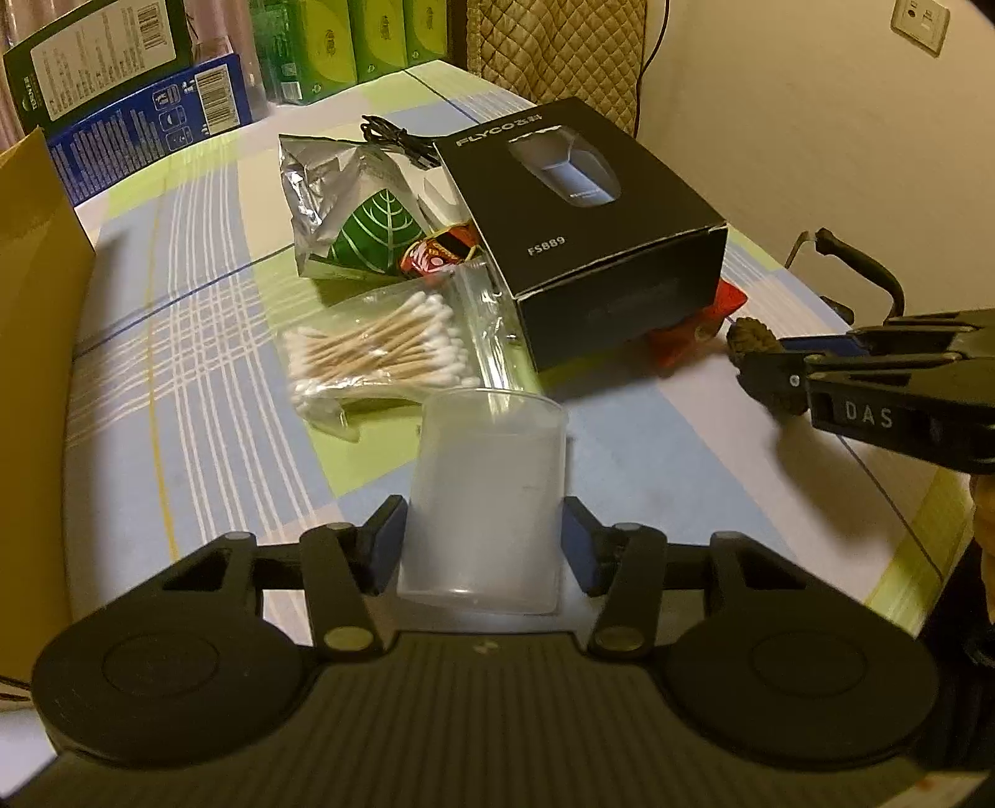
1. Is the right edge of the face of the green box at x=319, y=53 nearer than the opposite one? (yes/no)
no
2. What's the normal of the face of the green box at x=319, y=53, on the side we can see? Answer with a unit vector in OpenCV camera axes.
x=0.78, y=0.52, z=-0.35
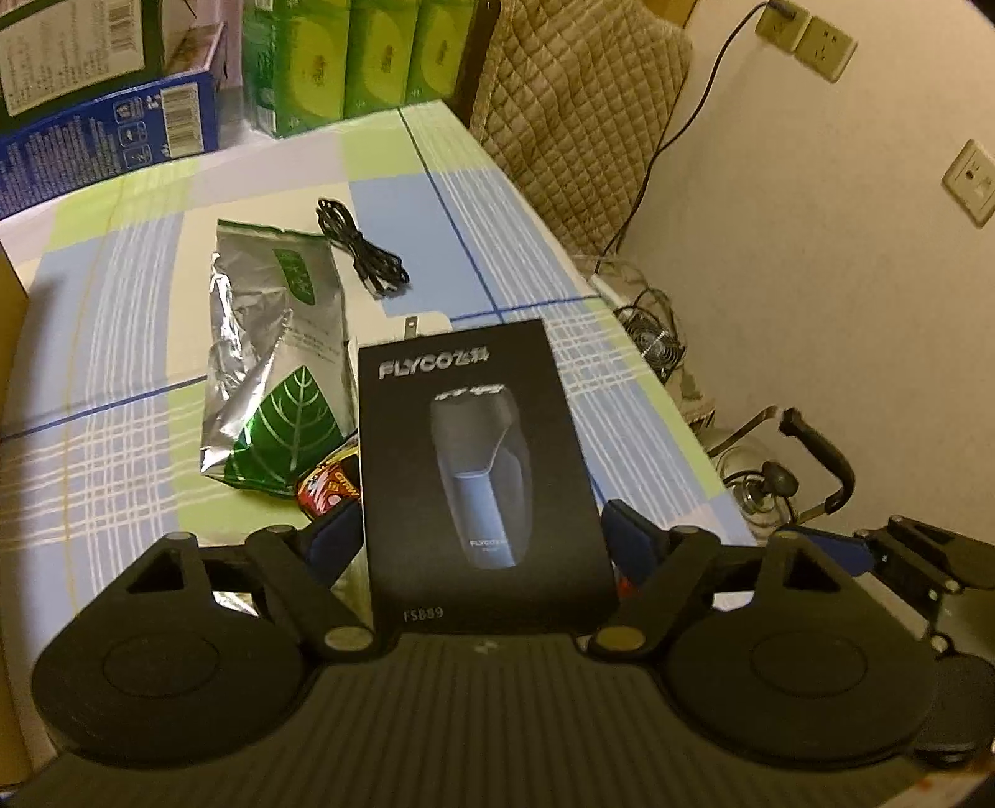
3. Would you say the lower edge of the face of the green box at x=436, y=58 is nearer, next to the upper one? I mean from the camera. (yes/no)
no
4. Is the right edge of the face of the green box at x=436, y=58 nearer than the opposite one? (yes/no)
no
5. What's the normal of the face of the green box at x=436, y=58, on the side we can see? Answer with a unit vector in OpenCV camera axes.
x=0.69, y=0.68, z=-0.23
